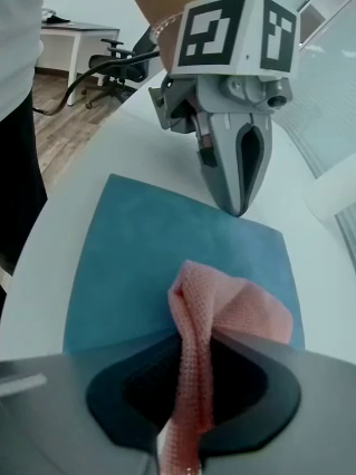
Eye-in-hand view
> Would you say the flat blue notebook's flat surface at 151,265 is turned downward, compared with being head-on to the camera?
no
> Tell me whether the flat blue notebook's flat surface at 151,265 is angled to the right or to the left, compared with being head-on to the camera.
to the right
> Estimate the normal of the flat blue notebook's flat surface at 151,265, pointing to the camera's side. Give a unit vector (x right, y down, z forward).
x=0.37, y=-0.45, z=-0.81
